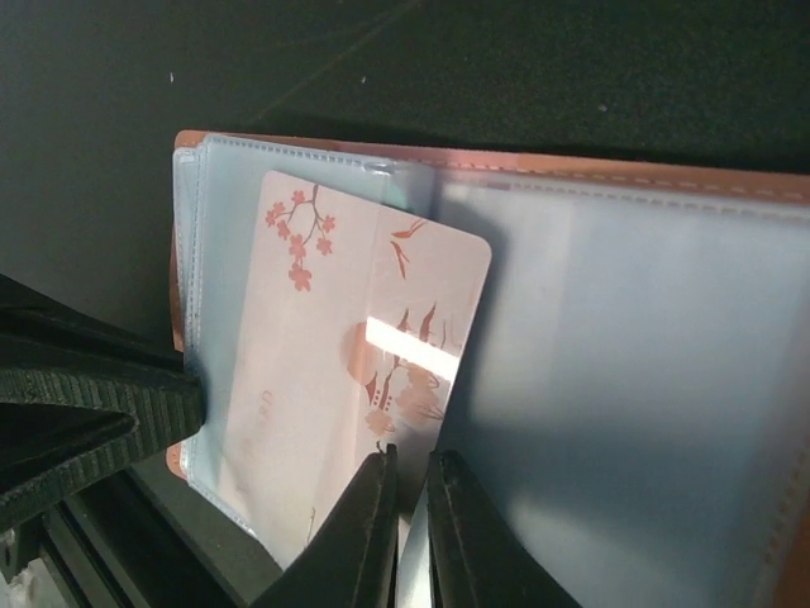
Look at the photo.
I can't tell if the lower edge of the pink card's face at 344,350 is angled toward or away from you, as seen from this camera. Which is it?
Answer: Away.
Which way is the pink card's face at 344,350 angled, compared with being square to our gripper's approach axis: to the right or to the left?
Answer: Left.
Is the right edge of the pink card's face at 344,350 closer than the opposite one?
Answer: Yes.
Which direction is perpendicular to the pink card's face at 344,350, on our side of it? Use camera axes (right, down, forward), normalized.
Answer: x=-0.55, y=0.11, z=-0.83
